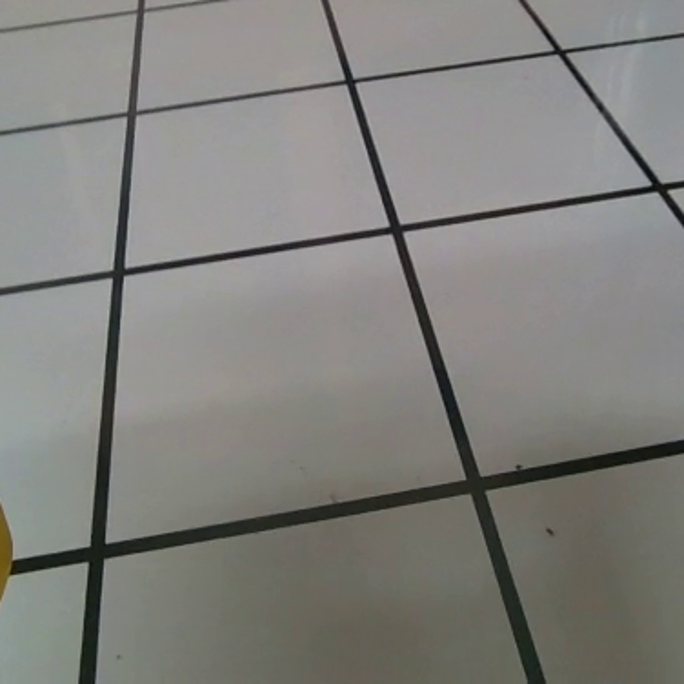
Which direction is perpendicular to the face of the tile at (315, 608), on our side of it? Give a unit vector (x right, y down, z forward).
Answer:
x=-0.06, y=-0.61, z=-0.79
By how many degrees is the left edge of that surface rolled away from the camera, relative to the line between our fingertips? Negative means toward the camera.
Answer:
2
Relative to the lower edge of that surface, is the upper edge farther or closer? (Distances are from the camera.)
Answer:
farther
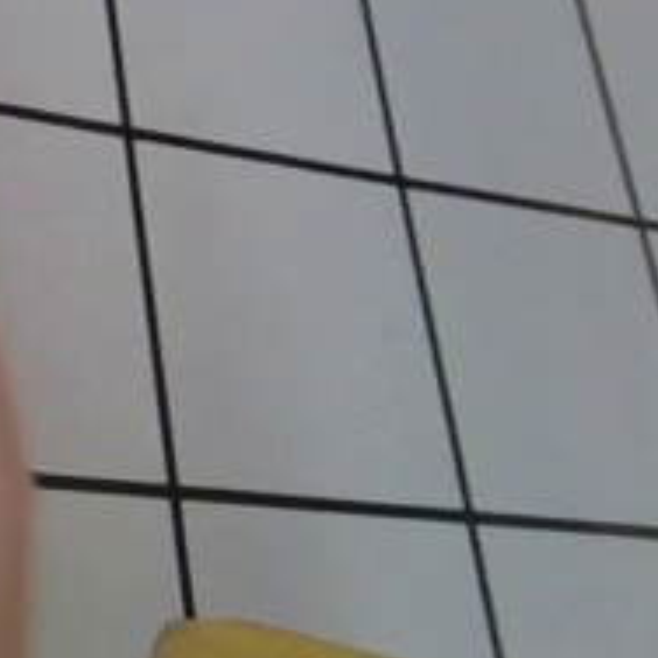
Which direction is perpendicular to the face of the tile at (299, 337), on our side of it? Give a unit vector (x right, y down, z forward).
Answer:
x=0.71, y=-0.27, z=-0.65
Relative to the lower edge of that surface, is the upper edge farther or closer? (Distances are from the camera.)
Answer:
farther
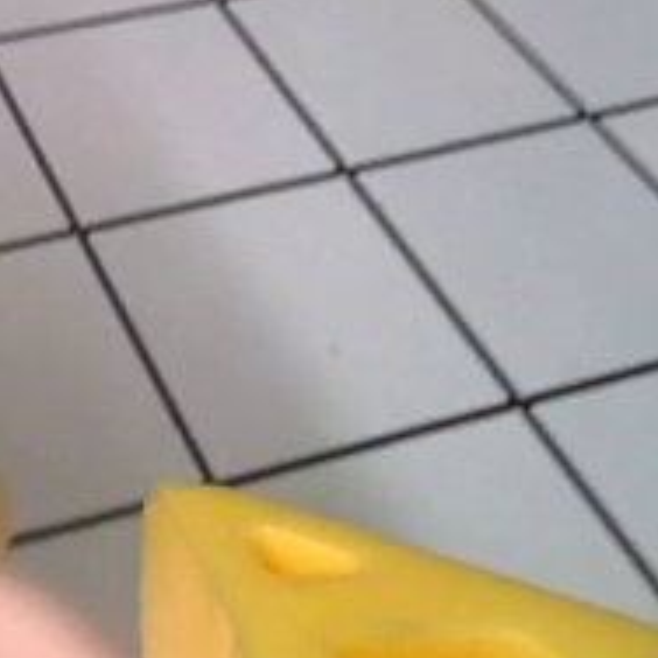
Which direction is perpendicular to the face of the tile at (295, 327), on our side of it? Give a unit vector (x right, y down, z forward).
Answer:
x=0.23, y=-0.62, z=-0.75
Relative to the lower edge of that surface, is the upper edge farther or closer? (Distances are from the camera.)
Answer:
farther
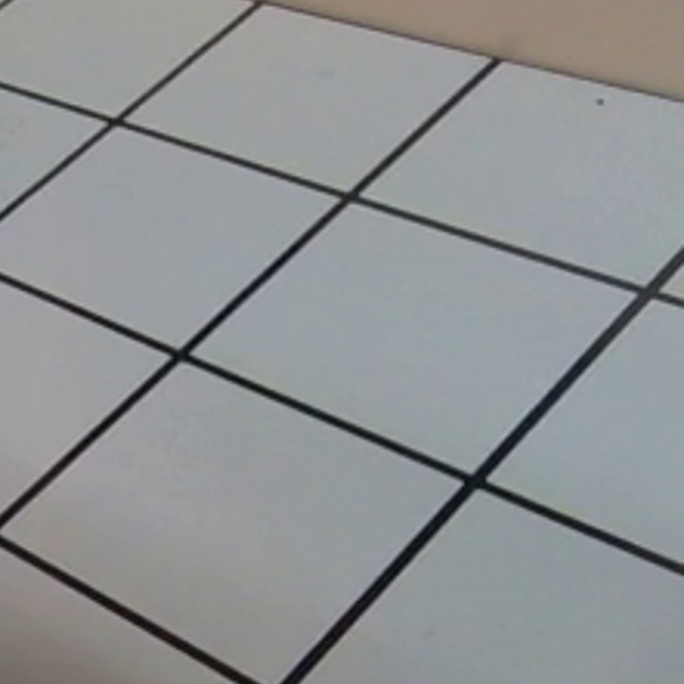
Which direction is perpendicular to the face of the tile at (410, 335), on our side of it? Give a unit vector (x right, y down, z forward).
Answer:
x=0.15, y=-0.76, z=-0.64
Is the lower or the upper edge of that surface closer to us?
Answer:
lower
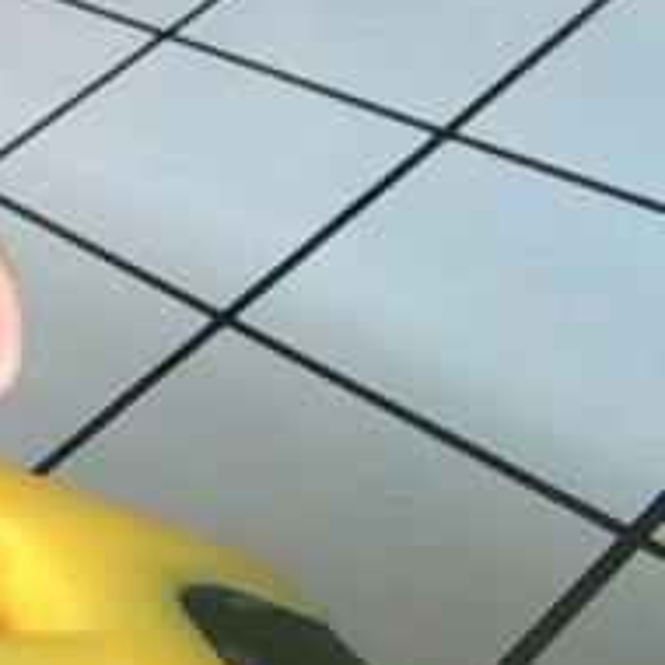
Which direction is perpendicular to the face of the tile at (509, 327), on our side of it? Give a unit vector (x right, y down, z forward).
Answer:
x=-0.03, y=-0.71, z=-0.71
